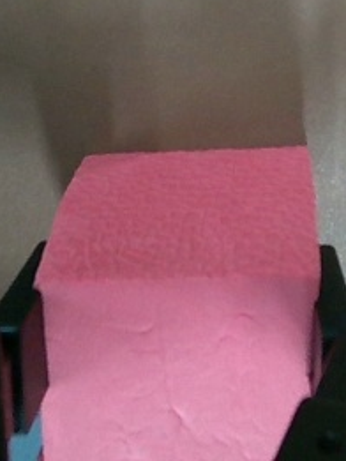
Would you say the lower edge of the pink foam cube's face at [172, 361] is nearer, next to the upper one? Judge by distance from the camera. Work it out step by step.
Normal (right, down, forward): [-0.08, 0.48, -0.88]
Result: No.
